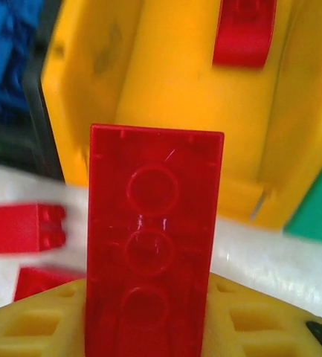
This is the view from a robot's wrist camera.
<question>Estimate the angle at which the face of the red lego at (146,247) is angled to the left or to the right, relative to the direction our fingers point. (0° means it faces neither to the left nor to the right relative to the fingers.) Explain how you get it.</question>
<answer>Normal (right, down, forward): [0.03, 0.13, -0.99]
Fingers: [-0.08, -0.43, 0.90]
Result: 3° left</answer>
